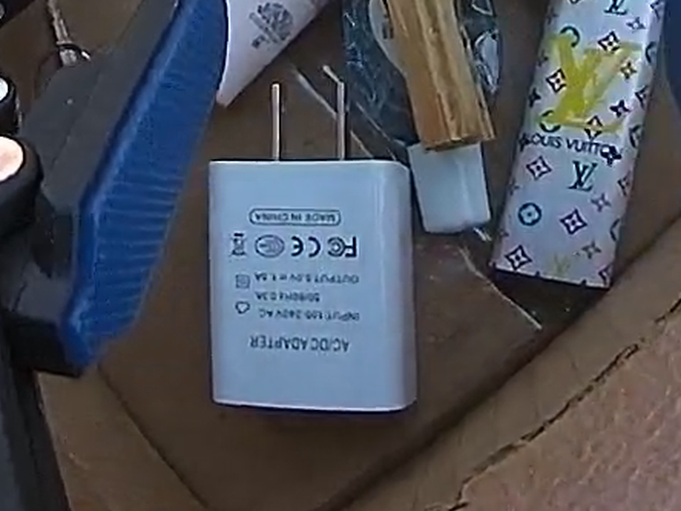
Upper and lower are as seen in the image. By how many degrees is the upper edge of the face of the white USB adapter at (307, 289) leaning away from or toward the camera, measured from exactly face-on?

Toward by 2°.

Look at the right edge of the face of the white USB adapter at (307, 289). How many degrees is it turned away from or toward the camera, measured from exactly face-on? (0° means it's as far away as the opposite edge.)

Toward by 13°.

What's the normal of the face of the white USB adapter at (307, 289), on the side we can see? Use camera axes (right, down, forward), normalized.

x=-0.20, y=0.00, z=-0.98

